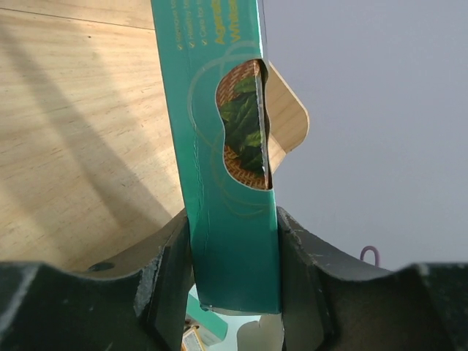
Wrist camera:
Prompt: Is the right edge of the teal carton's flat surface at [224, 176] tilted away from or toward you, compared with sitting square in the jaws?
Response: toward me

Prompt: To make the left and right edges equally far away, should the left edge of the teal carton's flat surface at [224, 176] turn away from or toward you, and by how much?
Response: turn it toward me by 15 degrees

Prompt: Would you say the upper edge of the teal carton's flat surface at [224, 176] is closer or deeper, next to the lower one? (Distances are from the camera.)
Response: closer

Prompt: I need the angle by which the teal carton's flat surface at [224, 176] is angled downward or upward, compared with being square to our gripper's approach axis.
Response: upward by 40 degrees

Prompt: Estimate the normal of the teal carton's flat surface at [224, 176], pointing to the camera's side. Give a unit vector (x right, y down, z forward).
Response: [-0.23, 0.17, -0.96]

